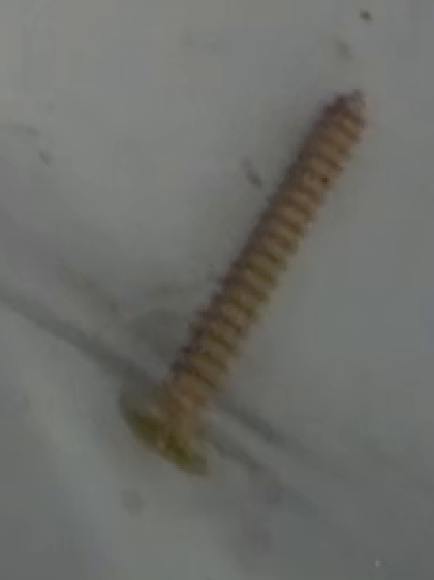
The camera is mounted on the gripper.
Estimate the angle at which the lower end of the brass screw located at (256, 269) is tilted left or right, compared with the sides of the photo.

30° left

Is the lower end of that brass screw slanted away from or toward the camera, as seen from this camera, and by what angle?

24° toward

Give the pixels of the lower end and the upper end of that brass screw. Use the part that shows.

(151, 450) and (359, 92)

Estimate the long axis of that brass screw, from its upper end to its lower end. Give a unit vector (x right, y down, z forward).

[-0.52, 0.76, -0.38]

